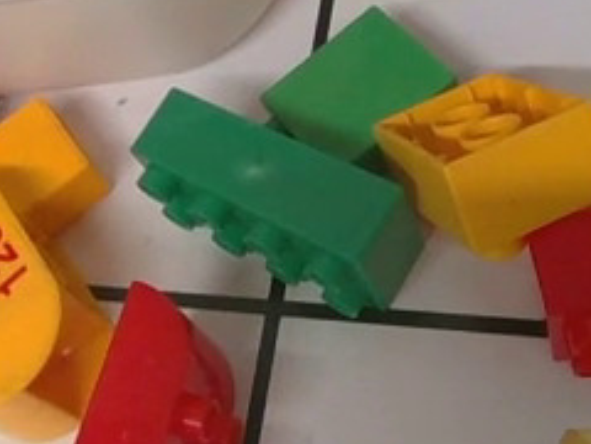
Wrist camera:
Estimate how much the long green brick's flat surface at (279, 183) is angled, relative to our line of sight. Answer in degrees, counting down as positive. -26
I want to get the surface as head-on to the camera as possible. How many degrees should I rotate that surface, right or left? Turn it 18° right
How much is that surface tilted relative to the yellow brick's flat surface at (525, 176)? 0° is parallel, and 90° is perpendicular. 43°
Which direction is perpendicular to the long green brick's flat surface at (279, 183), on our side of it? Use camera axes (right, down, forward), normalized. x=-0.26, y=-0.39, z=-0.88
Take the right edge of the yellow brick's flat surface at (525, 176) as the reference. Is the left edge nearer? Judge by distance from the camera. Yes
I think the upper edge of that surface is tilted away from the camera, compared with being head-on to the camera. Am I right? No
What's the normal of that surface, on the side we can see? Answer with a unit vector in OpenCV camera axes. x=0.15, y=0.21, z=-0.97
